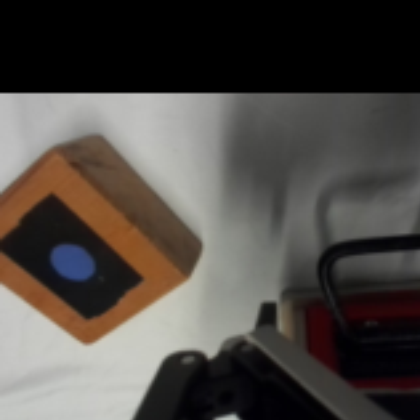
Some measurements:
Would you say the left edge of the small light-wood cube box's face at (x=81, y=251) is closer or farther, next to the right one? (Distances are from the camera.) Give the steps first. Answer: Normal (right, down, forward): (-0.21, 0.31, -0.93)
Result: farther
